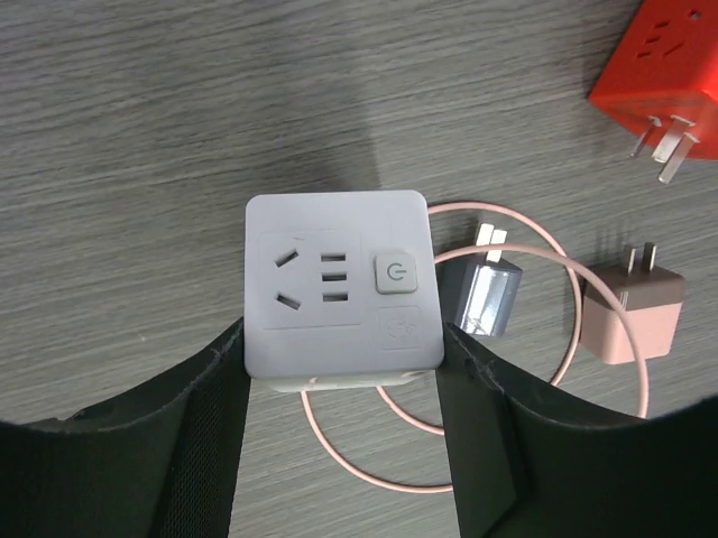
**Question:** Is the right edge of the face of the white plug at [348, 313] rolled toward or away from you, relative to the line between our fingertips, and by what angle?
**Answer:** Away by 2°.

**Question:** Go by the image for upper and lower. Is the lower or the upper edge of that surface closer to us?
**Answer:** Lower.

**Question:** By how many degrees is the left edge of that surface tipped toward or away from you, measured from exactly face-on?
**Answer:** Toward by 1°.

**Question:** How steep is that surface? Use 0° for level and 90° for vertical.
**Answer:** 35°.

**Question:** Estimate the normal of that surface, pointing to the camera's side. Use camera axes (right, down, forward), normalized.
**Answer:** x=0.04, y=-0.28, z=-0.96

